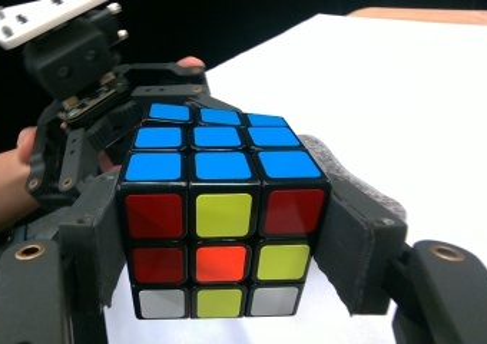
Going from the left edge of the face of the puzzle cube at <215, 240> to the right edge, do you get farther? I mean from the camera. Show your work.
Normal (right, down, forward): [0.19, 0.50, -0.84]
Result: Yep
